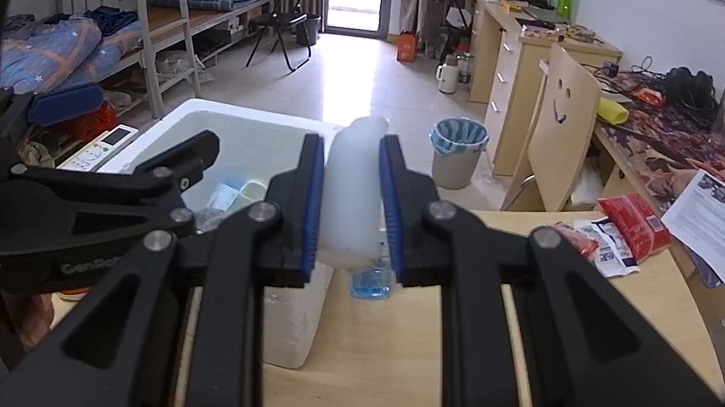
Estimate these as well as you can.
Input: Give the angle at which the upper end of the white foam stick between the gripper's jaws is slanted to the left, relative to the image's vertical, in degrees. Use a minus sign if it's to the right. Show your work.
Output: Ends: upper (357, 115); lower (347, 269)
Result: -4
